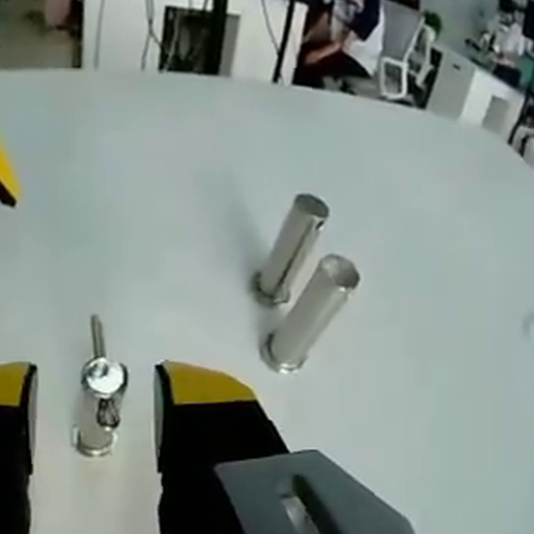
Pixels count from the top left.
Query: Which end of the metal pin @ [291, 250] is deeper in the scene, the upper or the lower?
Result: Lower.
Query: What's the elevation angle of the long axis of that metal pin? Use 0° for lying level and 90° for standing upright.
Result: 88°.
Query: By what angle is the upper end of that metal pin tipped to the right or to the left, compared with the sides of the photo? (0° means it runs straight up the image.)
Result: 27° right.
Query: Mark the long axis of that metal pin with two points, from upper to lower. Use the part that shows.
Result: [316, 198] and [263, 301]
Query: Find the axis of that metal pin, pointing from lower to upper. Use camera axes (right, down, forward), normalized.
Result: x=0.35, y=-0.69, z=-0.63
